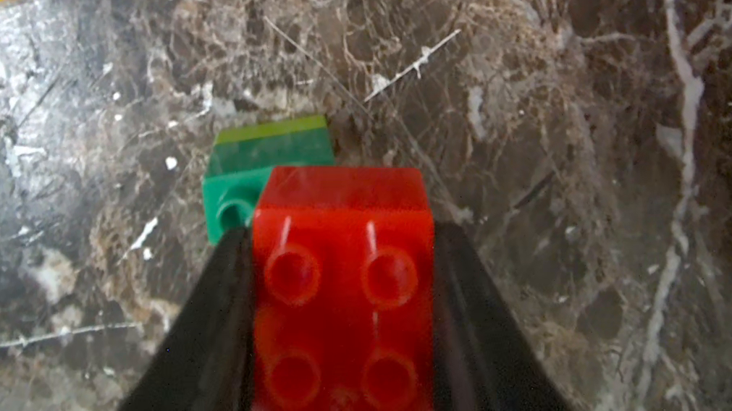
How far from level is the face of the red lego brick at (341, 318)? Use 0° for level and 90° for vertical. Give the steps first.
Normal (right, down, forward): (0.05, 0.26, -0.97)
Up: (0.16, 0.46, -0.87)
Result: 15 deg
